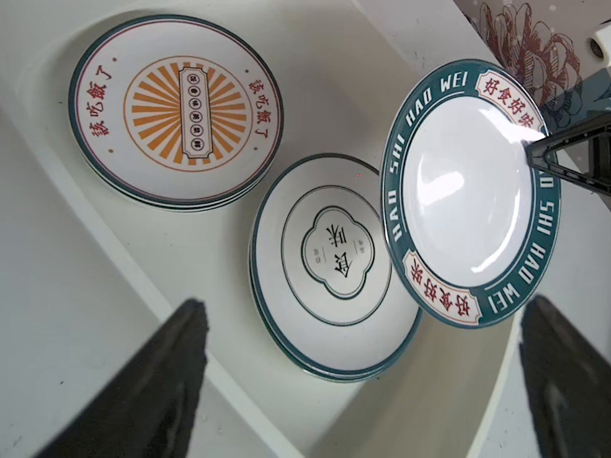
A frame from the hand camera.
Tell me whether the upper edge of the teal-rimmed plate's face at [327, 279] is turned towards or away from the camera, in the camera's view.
Away
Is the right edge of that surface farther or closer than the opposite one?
Farther
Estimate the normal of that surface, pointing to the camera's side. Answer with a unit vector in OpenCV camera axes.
(0.43, -0.27, -0.86)
